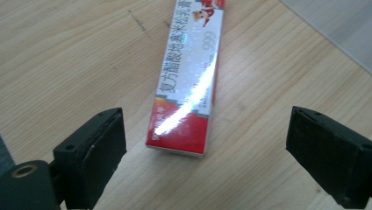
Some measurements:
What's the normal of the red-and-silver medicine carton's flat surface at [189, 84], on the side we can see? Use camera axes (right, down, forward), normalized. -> [-0.05, -0.28, -0.96]
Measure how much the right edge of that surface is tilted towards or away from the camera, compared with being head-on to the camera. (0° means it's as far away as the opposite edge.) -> 2 deg towards
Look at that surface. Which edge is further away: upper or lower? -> upper
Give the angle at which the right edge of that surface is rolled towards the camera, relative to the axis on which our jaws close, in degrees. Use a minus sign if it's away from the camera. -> 3
